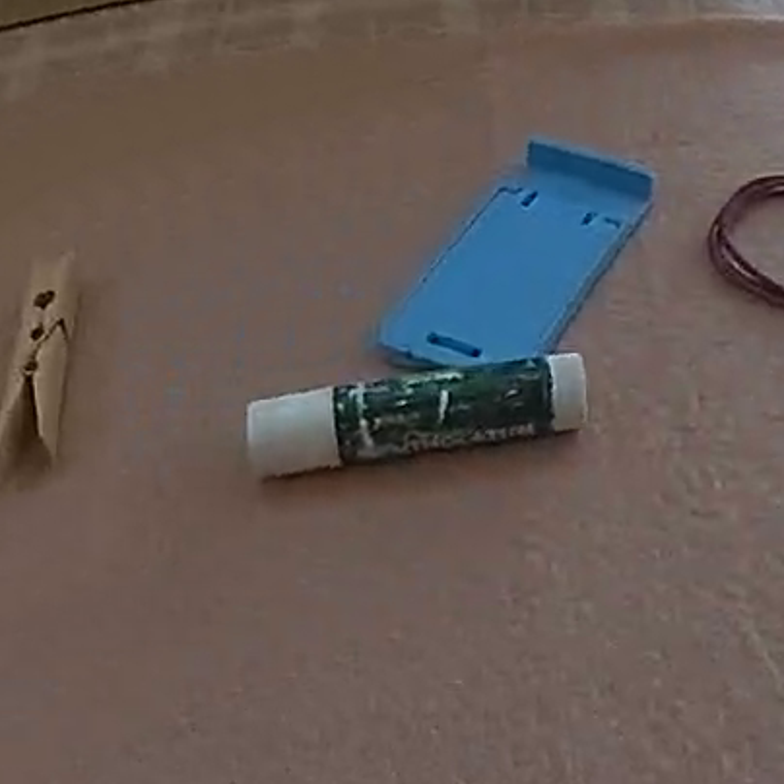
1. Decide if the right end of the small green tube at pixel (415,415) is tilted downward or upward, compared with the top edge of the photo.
Up
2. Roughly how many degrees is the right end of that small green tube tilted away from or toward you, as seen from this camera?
0°
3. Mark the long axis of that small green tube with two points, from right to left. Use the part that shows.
(585,393) and (246,443)
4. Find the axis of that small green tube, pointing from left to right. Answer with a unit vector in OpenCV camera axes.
[0.99, -0.12, -0.01]
